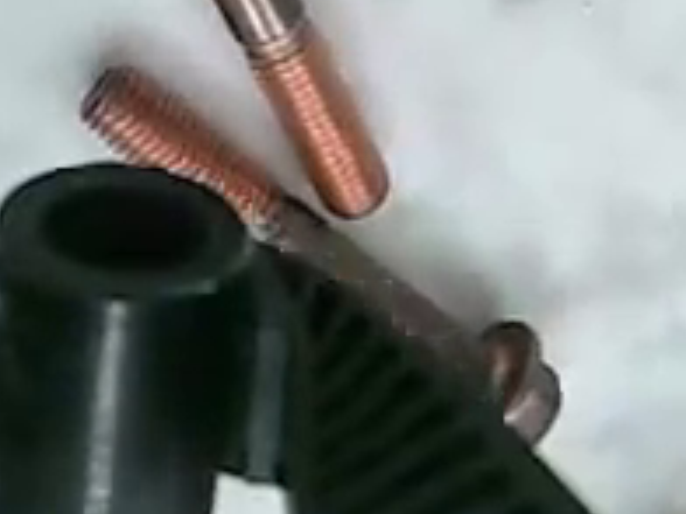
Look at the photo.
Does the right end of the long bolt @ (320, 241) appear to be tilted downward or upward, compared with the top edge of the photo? Down
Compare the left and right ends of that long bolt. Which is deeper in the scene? Right
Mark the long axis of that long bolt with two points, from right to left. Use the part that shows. (562, 408) and (93, 84)
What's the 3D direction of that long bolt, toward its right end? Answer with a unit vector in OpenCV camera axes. x=0.74, y=0.51, z=0.45
